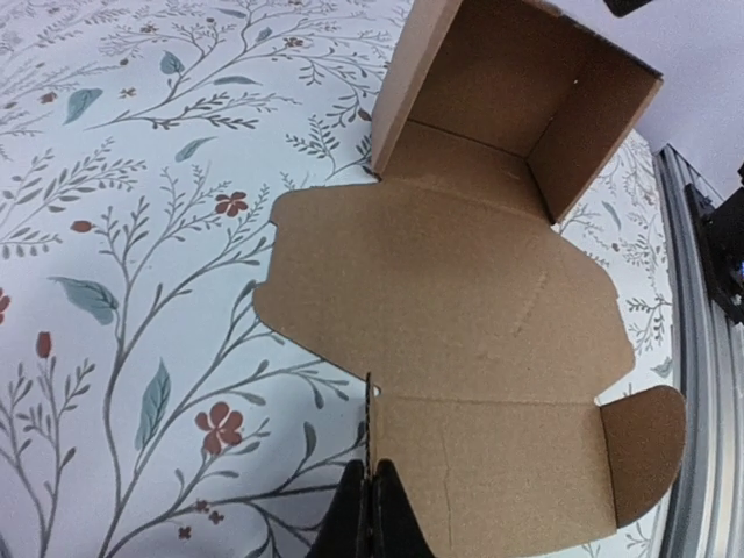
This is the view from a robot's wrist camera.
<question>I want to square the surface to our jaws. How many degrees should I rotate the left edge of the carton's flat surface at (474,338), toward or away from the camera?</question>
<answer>turn it 17 degrees away from the camera</answer>
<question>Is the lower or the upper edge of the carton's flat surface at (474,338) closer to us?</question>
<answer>lower</answer>
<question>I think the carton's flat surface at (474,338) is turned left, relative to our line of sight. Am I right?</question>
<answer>no</answer>
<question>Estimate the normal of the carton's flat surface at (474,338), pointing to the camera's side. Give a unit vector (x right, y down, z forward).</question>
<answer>(0.29, -0.53, -0.80)</answer>
